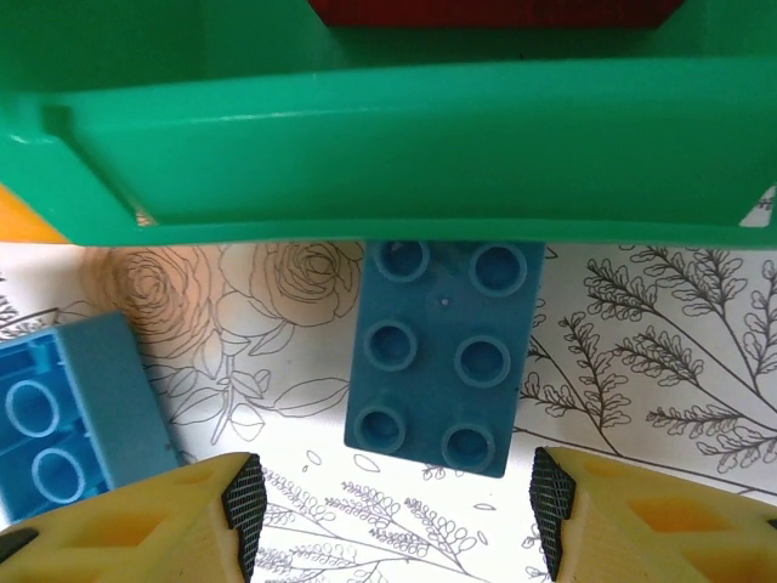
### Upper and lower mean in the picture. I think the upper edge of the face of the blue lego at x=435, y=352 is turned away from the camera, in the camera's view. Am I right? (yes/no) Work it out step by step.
Normal (right, down, forward): x=-0.19, y=0.19, z=-0.96
Result: No.

